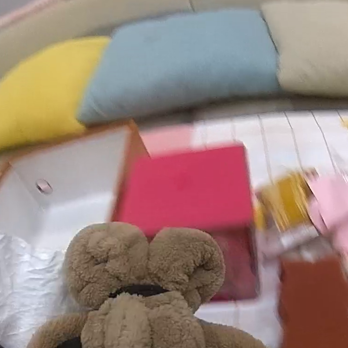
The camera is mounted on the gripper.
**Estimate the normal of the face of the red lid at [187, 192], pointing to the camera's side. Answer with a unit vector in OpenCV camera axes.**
[-0.26, -0.76, -0.60]

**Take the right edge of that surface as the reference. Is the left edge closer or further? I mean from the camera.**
further

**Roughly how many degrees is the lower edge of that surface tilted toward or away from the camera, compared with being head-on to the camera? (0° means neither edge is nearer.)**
49 deg toward

